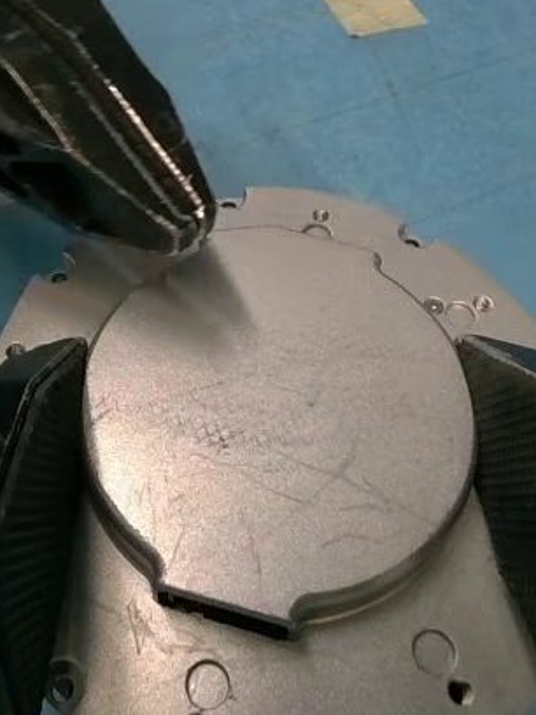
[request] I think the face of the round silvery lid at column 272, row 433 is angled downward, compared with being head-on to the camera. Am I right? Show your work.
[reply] Normal (right, down, forward): x=0.07, y=-0.52, z=-0.85
Result: No.
